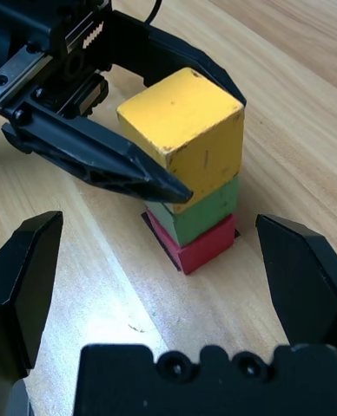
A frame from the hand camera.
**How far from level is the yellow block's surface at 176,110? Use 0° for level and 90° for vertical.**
3 degrees

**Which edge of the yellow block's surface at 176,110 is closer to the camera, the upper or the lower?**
lower

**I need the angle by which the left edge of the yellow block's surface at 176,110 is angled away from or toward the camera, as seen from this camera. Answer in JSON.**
{"direction": "away", "degrees": 7}

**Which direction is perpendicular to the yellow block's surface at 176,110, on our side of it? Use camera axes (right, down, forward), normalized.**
x=-0.09, y=-0.52, z=-0.85

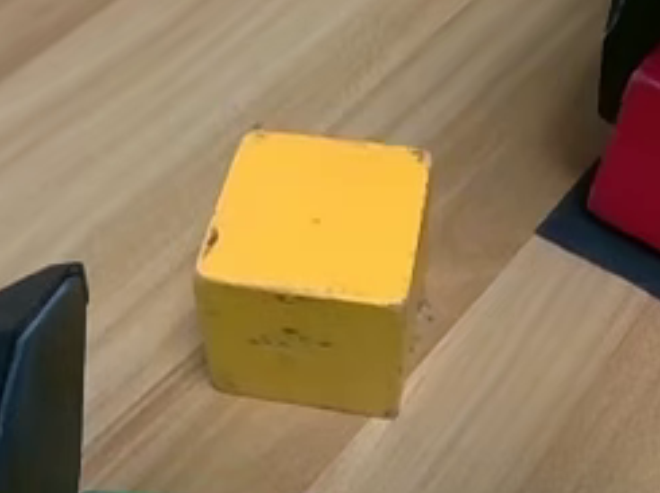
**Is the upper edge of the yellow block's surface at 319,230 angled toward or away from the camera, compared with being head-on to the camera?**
away

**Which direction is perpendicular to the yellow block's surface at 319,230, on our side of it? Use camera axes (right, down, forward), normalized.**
x=-0.01, y=-0.61, z=-0.79

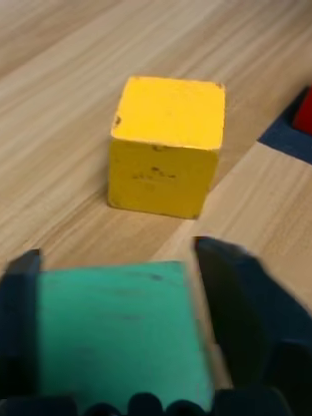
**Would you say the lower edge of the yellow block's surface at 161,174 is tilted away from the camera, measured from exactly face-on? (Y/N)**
Y

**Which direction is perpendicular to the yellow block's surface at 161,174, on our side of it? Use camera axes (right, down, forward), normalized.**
x=-0.11, y=0.74, z=-0.66

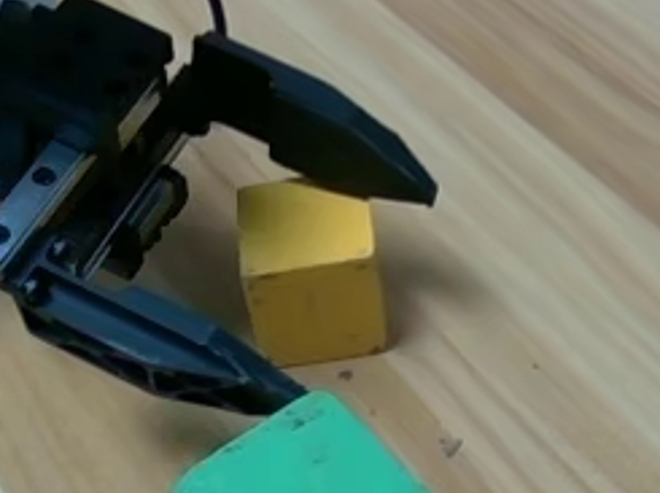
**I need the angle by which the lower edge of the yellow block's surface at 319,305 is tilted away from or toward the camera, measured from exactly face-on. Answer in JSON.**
{"direction": "away", "degrees": 43}

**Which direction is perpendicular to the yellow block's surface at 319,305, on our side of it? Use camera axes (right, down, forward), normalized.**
x=0.08, y=0.64, z=-0.77

